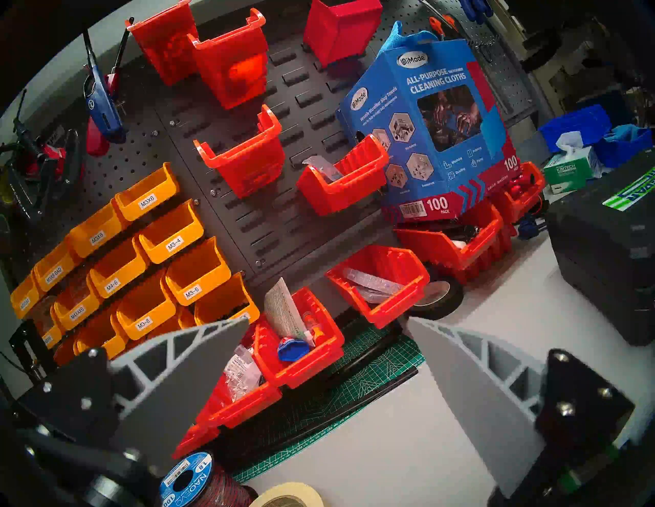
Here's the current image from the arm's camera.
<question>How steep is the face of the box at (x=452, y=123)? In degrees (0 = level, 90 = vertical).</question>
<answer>87°</answer>
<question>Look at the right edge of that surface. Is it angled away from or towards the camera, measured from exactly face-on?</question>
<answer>away</answer>
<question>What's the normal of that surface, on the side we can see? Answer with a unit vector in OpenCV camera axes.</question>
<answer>[0.31, 0.07, -0.95]</answer>
